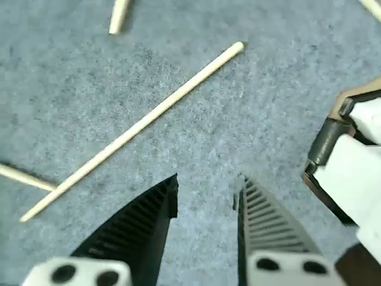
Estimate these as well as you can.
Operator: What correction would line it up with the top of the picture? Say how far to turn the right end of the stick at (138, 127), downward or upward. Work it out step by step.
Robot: Ends: right (242, 42); left (20, 221)
Result: Turn it downward by 39 degrees.
